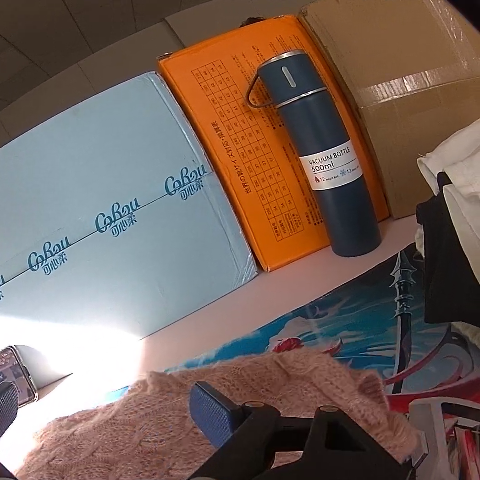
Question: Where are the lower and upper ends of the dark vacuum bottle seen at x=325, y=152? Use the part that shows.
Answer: x=359, y=255 and x=275, y=56

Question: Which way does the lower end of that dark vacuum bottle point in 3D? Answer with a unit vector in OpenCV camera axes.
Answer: (0.38, 0.88, 0.26)

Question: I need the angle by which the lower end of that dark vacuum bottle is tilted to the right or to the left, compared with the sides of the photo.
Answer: Right by 23 degrees

